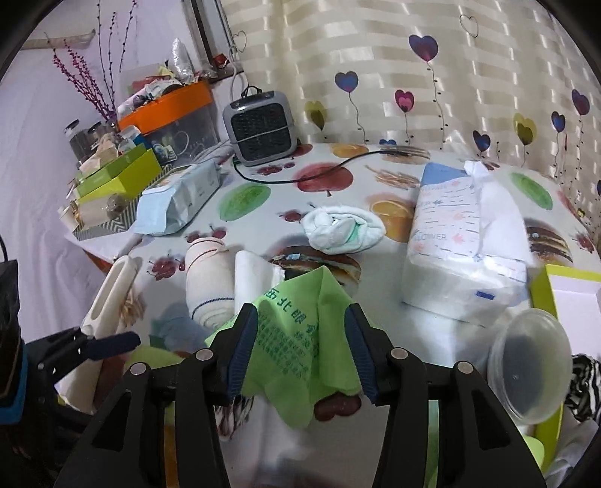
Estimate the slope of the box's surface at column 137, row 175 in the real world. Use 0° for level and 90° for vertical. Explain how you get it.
Normal (right, down, forward): x=0.94, y=-0.17, z=-0.31
Up: x=-0.19, y=-0.70, z=-0.68
Result: 82°.
